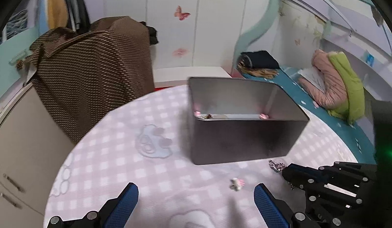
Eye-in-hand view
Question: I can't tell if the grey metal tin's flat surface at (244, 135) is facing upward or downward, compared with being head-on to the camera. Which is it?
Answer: downward

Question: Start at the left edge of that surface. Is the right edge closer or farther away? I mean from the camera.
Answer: farther away

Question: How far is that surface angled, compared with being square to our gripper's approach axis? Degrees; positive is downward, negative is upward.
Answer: 33

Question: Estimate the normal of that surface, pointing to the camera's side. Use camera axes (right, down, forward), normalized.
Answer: [0.11, 0.60, -0.79]

